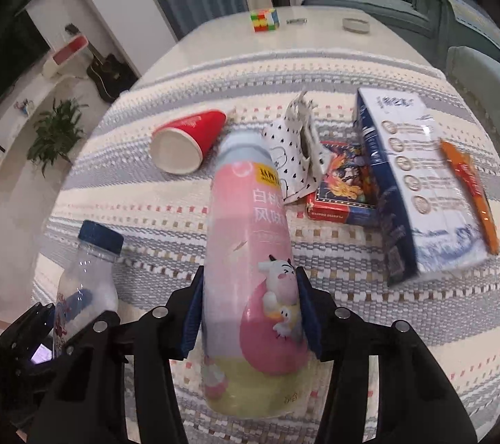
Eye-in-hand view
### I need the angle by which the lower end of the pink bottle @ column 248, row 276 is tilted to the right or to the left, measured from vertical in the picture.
2 degrees right.

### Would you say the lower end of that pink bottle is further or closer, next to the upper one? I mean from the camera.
Closer.

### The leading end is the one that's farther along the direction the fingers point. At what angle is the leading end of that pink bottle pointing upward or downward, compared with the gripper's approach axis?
45 degrees up.

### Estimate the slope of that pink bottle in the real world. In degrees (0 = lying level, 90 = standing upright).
6 degrees.

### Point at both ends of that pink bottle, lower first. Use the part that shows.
column 253, row 417 and column 245, row 131

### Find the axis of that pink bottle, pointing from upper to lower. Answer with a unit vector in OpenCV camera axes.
x=0.02, y=0.86, z=-0.50

